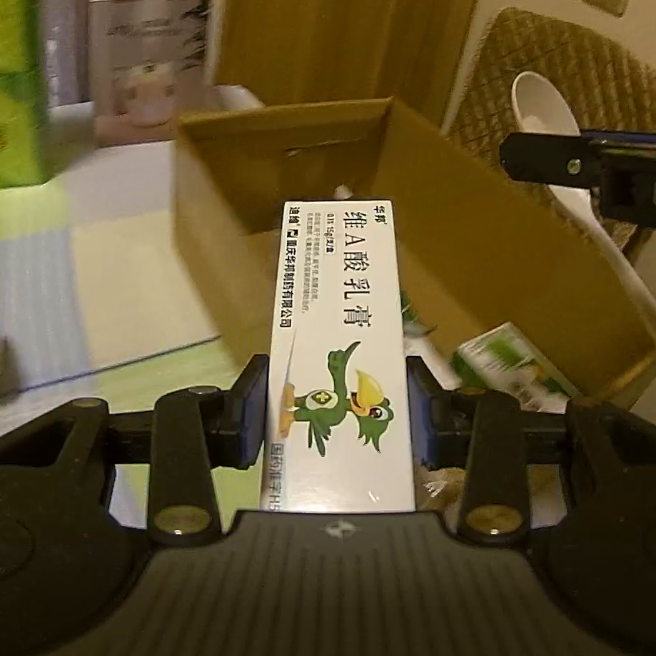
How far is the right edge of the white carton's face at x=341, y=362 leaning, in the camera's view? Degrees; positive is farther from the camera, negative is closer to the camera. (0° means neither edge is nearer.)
-1
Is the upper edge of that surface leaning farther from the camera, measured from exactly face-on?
Yes
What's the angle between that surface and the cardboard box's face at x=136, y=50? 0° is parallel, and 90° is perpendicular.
84°
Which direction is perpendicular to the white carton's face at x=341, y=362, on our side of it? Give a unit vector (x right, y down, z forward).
(-0.04, -0.53, -0.85)
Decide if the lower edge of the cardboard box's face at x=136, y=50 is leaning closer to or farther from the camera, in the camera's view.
Farther
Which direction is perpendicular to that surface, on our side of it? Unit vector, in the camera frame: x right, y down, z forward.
(0.39, 0.71, -0.59)
